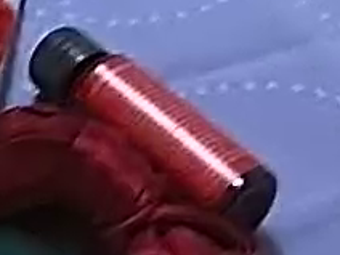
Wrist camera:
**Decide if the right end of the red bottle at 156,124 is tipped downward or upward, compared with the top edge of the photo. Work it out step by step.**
Ends: right 268,212; left 42,38
Result: Down.

